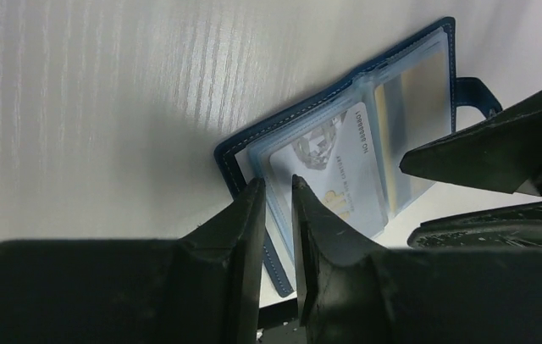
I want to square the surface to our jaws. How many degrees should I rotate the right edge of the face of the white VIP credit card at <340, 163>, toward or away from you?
Turn it 29° toward me.

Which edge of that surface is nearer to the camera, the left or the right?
The left edge.

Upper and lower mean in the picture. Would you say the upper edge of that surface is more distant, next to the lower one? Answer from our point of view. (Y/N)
N

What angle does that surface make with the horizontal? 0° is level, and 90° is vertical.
4°.

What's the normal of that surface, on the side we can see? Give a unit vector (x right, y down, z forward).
[0.46, 0.37, -0.81]

